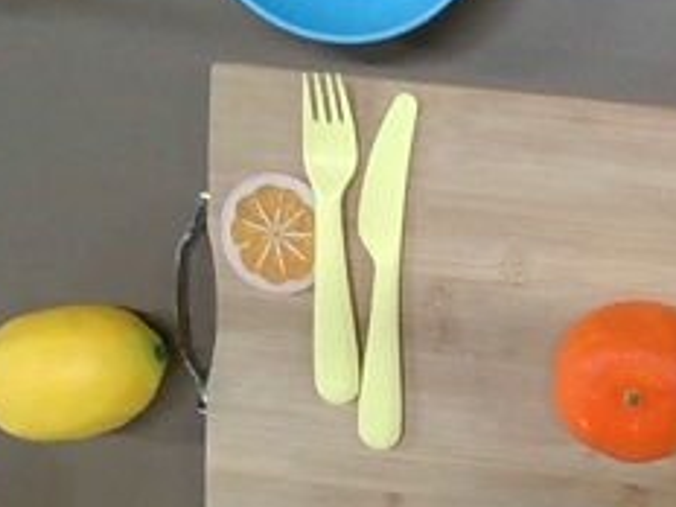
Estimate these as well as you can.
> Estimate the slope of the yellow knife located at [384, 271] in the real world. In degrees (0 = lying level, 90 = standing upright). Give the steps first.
Ends: upper [388, 92]; lower [380, 447]
Axis, lower to upper (right, down, forward): [0.02, -0.99, -0.16]
Up: [-0.31, 0.13, -0.94]
Result: 0 deg.
